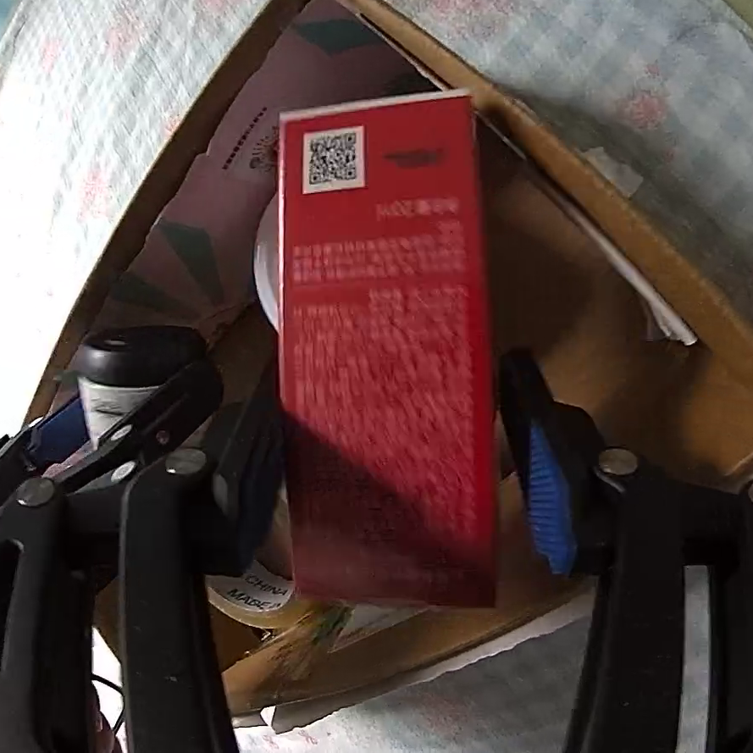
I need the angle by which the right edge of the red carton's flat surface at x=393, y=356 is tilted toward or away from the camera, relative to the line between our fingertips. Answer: toward by 7 deg
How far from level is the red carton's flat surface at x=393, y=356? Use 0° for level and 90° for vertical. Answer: 20 deg
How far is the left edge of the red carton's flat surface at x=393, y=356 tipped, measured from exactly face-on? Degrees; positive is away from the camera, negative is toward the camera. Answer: 7
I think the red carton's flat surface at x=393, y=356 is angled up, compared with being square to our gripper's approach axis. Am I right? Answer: yes
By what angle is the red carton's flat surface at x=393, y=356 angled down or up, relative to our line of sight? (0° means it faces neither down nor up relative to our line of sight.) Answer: down by 7 deg
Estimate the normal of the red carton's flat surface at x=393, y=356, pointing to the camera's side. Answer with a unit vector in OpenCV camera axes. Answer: [-0.15, 0.16, -0.98]
